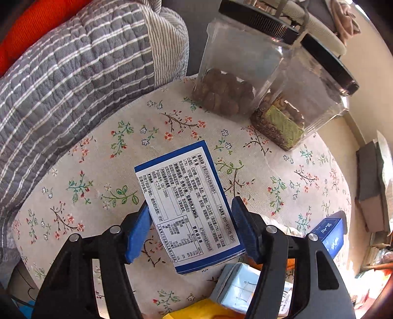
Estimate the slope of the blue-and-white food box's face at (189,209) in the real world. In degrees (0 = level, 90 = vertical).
11 degrees

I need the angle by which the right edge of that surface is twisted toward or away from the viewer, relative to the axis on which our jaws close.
1 degree toward the viewer

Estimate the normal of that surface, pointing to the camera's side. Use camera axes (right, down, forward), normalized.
(0.01, -0.24, -0.97)

